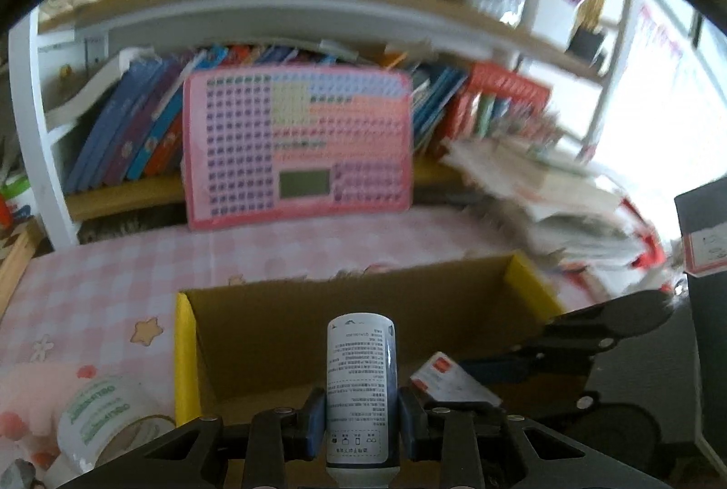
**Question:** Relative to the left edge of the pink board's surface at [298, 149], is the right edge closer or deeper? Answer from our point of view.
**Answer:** deeper

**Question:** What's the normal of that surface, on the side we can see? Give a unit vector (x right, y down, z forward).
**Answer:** x=0.36, y=0.19, z=-0.91

